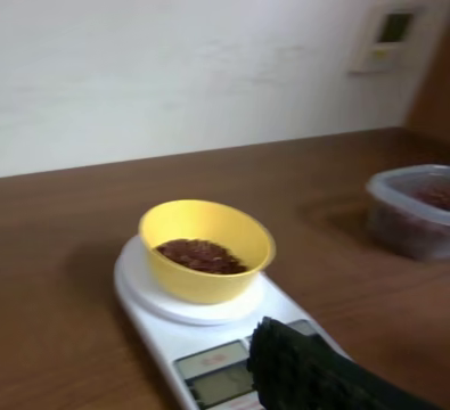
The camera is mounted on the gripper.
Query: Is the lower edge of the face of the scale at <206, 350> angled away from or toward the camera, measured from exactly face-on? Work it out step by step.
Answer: Normal (right, down, forward): [0.24, -0.81, -0.54]
Result: toward
